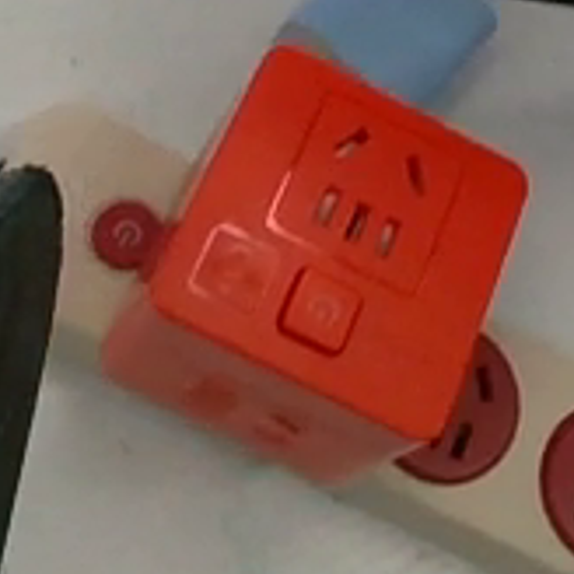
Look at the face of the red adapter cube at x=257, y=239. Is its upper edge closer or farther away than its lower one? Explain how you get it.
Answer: Normal (right, down, forward): (0.27, -0.23, -0.94)
Result: Farther away
